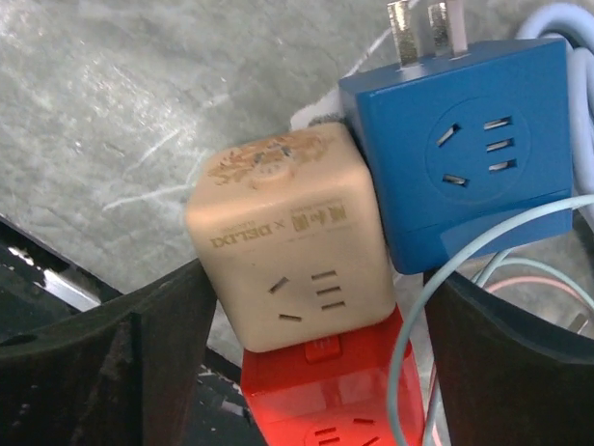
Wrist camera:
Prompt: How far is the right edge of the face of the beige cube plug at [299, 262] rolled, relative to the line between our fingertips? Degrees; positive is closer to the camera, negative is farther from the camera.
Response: -8

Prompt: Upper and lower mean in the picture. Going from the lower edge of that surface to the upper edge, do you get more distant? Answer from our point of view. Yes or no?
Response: no

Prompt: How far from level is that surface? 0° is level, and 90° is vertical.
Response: 7 degrees

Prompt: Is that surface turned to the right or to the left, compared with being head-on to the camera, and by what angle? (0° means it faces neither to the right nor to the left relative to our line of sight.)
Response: 4 degrees right

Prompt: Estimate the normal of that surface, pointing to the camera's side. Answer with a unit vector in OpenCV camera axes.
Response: x=0.05, y=0.48, z=-0.88

